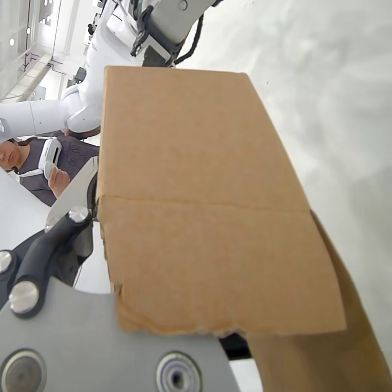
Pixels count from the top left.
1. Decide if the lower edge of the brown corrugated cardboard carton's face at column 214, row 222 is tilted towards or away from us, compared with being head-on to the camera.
towards us
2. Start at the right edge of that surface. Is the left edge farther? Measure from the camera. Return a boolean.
false
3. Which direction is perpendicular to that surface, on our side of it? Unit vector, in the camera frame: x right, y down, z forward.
(0.36, -0.41, -0.84)
